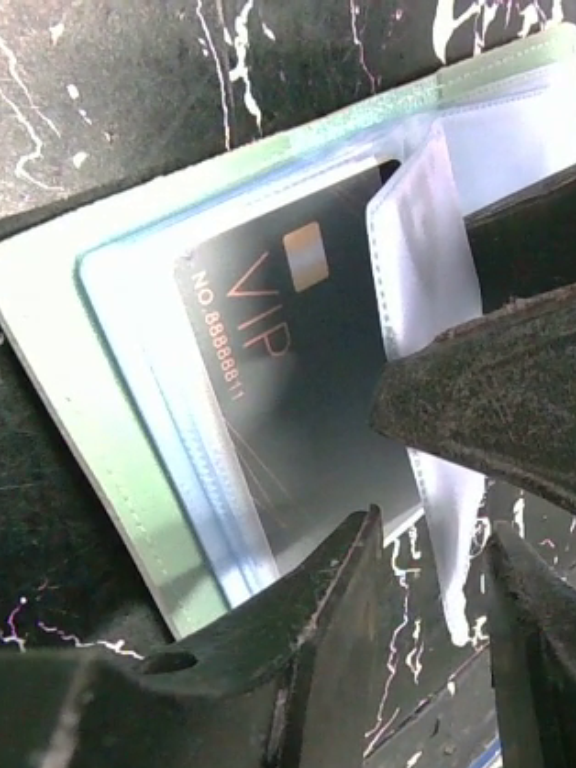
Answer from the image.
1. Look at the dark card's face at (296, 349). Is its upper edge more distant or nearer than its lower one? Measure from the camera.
Nearer.
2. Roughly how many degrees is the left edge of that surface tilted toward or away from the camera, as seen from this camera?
Toward by 40 degrees.
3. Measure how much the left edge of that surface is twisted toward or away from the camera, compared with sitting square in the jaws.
Toward by 49 degrees.
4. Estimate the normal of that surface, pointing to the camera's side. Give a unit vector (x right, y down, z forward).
(0.61, 0.30, -0.73)
